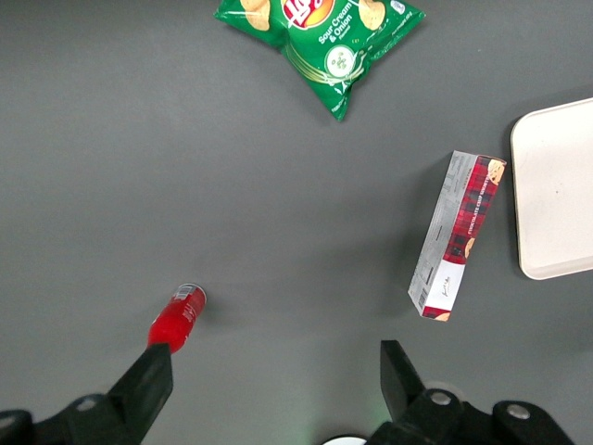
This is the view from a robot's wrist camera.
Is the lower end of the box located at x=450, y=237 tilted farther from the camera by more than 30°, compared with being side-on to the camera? No
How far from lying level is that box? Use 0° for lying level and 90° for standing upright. 2°
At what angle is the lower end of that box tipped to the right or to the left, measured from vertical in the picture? Left by 21°
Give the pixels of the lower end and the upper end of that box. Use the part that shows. x=421, y=315 and x=481, y=155
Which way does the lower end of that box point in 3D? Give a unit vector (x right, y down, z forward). x=-0.22, y=0.93, z=0.29
